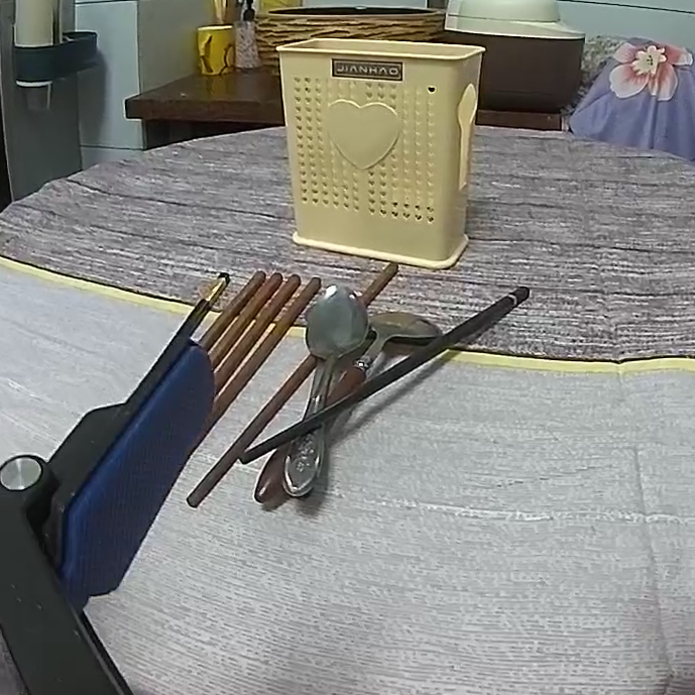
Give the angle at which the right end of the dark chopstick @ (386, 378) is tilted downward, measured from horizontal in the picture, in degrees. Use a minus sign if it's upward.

-31

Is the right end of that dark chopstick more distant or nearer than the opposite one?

more distant

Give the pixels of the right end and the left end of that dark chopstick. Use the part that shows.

(528, 289) and (241, 460)

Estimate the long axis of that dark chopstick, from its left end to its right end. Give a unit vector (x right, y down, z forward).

[0.74, -0.39, 0.55]

